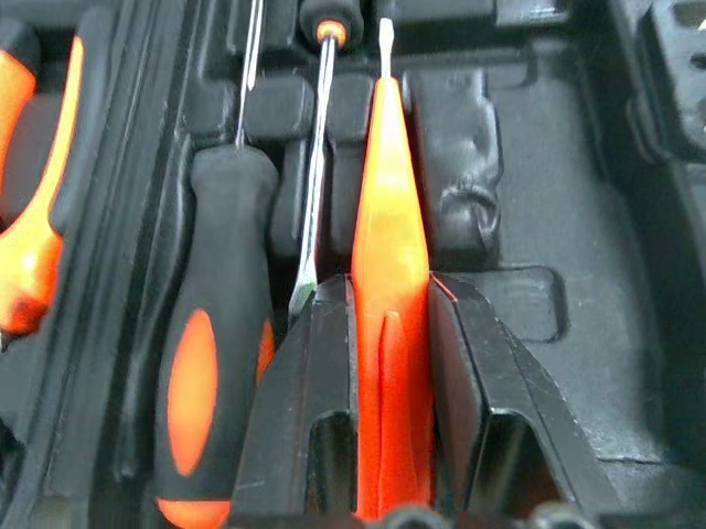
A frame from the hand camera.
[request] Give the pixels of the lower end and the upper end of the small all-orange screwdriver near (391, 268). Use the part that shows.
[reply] (397, 520) and (384, 19)
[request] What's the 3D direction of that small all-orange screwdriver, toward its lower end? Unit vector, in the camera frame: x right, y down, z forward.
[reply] (0.00, 0.95, -0.32)
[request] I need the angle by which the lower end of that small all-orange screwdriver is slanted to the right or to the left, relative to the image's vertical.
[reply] 2° to the right.
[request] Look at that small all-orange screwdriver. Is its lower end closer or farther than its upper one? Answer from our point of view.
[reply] Closer.
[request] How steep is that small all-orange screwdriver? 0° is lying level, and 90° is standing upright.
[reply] 0°.
